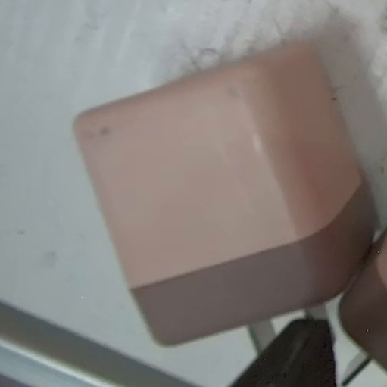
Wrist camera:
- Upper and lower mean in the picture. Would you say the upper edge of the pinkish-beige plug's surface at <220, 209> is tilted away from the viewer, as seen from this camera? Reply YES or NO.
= NO
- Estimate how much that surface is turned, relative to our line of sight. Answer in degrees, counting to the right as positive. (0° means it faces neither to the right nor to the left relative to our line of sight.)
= -30
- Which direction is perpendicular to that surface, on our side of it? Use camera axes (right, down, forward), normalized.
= [-0.50, 0.37, -0.79]
